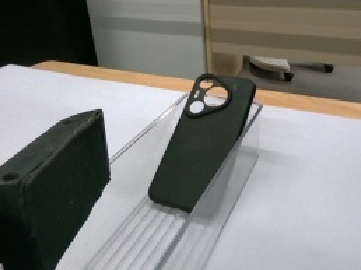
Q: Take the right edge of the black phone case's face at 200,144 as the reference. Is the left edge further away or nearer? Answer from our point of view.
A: further away
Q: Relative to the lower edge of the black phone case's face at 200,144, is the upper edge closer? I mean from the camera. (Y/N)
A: N
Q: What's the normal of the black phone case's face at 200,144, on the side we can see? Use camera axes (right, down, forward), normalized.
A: [-0.31, -0.45, -0.84]
